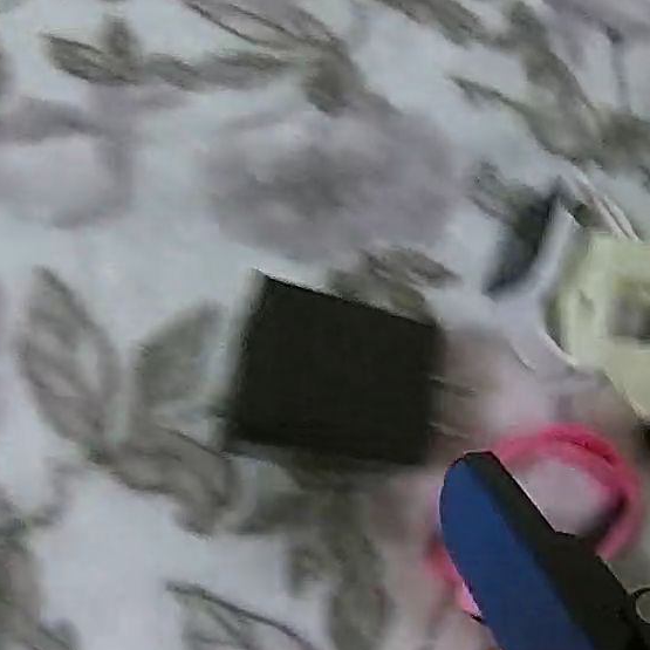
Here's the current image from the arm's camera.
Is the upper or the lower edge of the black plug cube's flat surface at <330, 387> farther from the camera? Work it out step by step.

Normal (right, down, forward): x=0.30, y=-0.28, z=-0.91
Result: upper

